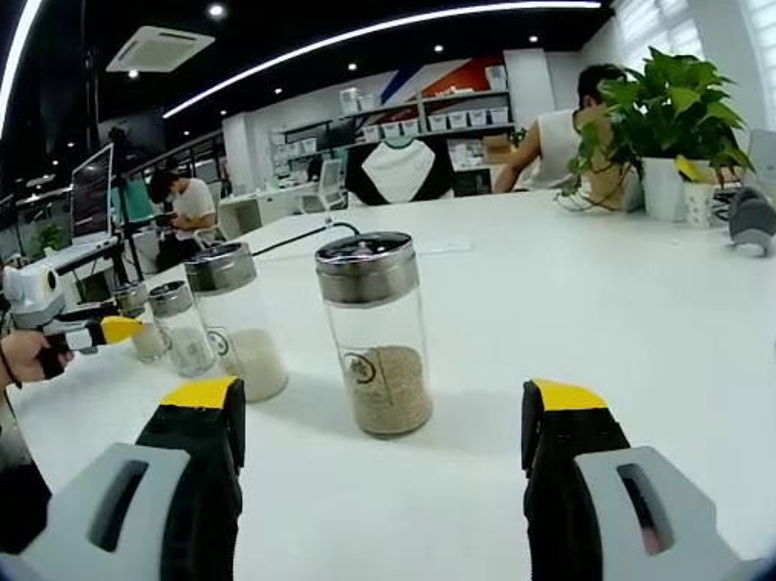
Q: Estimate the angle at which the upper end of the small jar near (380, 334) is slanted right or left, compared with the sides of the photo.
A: left by 7°
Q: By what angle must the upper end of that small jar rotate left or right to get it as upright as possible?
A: turn it left by 3°
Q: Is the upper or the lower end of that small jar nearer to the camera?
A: the upper end
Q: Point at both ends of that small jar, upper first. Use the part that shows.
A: (367, 233) and (394, 434)
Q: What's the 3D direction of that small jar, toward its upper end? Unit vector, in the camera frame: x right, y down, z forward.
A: x=-0.11, y=-0.94, z=-0.34
